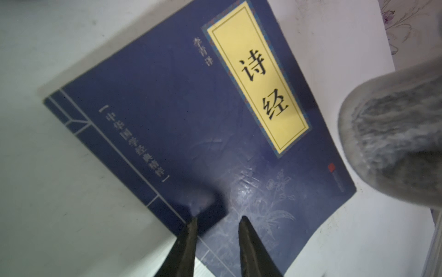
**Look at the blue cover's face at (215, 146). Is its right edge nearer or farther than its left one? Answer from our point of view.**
Farther

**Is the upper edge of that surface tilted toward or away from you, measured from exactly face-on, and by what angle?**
Toward by 7°

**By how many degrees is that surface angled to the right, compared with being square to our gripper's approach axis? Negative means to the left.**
23

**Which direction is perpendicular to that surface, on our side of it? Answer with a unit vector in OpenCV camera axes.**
[0.37, 0.08, -0.93]

